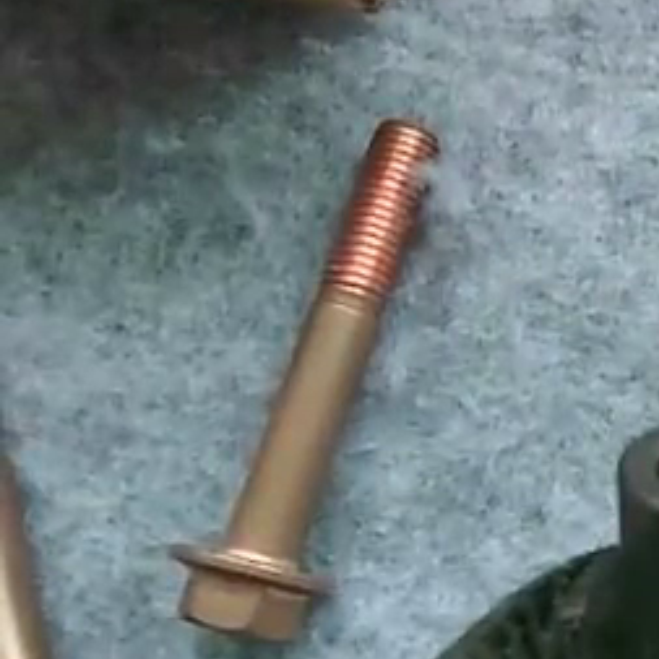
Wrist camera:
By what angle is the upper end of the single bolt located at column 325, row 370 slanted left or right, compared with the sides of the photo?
20 deg right
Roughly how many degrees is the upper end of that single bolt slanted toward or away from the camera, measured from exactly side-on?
10 deg away from the camera
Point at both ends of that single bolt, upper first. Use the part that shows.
column 414, row 123 and column 230, row 633
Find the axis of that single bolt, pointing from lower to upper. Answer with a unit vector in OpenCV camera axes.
(0.31, -0.93, 0.20)
